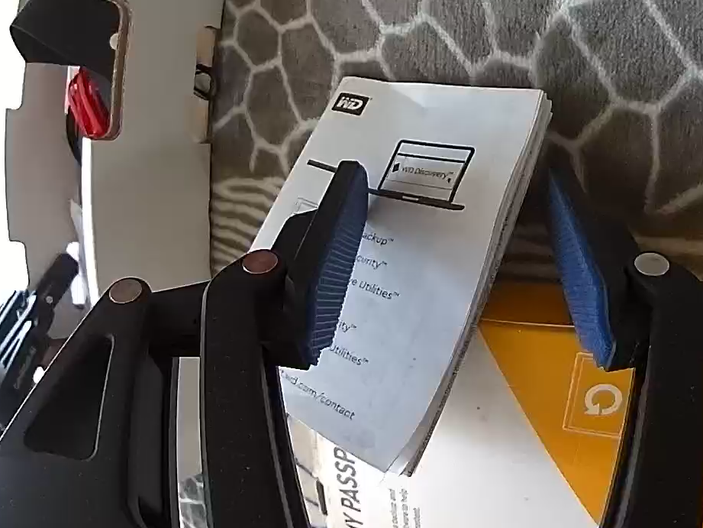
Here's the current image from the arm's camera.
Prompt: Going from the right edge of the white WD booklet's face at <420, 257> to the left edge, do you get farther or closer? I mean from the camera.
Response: farther

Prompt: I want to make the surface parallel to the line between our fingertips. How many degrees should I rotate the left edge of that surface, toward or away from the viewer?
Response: turn it 24° toward the viewer

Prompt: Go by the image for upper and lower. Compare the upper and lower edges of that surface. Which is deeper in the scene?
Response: the upper edge

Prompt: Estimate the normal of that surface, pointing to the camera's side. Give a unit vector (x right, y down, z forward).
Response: (-0.56, -0.30, -0.77)

